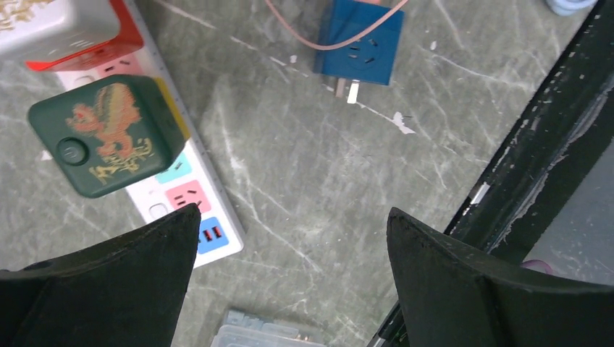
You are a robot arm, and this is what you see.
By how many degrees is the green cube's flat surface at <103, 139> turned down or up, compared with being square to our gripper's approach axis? 33° up
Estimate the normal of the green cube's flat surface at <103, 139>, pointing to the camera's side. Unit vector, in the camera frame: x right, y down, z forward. [0.22, 0.29, -0.93]
